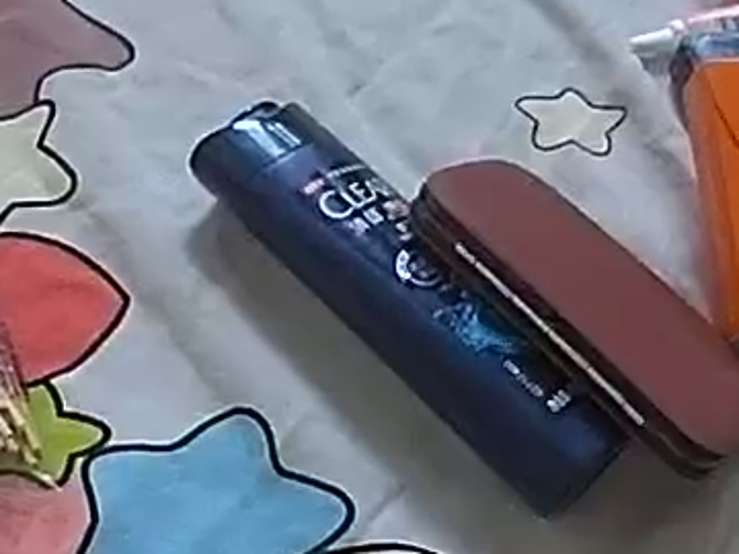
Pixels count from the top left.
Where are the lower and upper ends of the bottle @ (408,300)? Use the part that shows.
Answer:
(587,488) and (224,116)
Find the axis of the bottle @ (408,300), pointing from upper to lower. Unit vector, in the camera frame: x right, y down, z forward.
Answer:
x=0.67, y=0.68, z=-0.30
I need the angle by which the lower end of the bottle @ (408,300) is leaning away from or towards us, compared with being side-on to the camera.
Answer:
16° towards us
